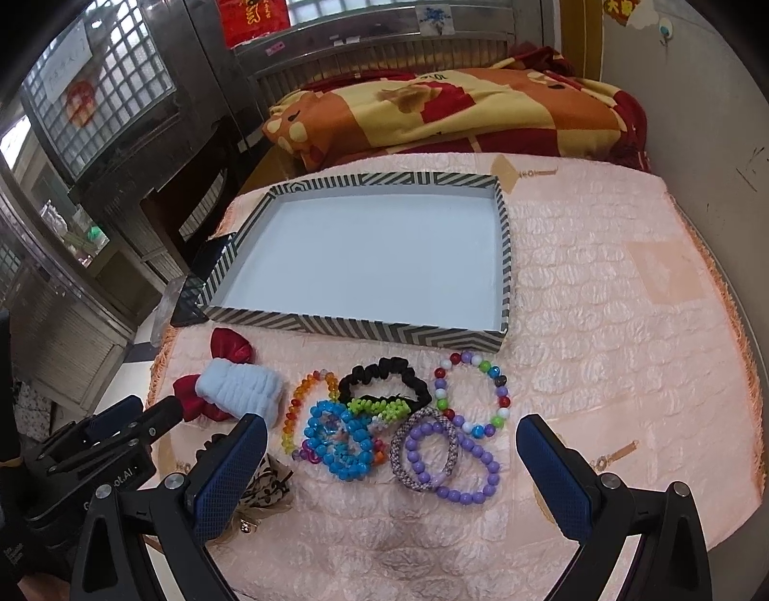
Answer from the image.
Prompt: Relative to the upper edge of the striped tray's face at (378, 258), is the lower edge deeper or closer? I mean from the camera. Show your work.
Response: Normal (right, down, forward): (-0.18, -0.57, -0.80)
Result: Closer

